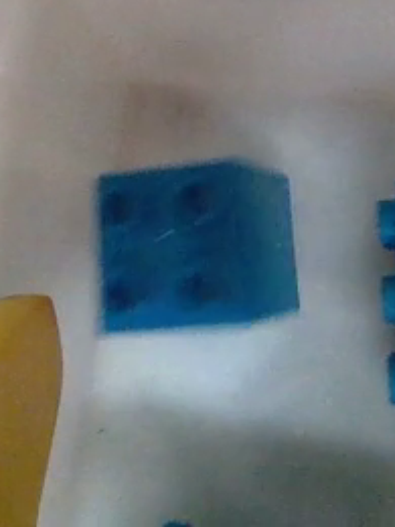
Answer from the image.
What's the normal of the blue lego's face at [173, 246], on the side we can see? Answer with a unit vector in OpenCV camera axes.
(-0.15, -0.01, -0.99)
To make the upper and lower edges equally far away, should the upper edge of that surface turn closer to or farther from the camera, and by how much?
turn it closer to the camera by 2°
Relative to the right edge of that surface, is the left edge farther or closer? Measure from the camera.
farther
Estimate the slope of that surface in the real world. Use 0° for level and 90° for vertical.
4°
